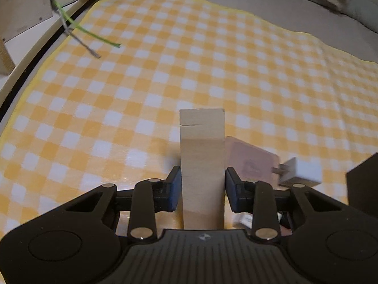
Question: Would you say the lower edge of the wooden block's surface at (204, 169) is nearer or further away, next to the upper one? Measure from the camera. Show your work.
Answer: Normal (right, down, forward): [-0.06, 0.10, -0.99]
Result: further away

